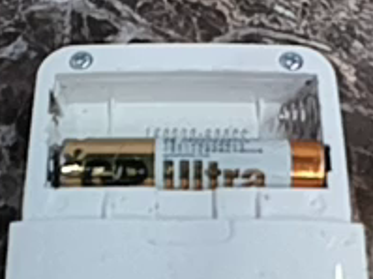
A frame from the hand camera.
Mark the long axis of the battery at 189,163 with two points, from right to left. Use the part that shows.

327,163 and 51,167

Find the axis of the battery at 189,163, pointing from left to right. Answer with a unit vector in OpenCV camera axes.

[1.00, -0.01, -0.01]

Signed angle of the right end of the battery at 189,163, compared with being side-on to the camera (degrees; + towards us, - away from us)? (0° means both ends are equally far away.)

0

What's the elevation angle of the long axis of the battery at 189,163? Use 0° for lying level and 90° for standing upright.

1 degree

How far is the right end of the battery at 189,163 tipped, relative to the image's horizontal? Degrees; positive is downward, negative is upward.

-1

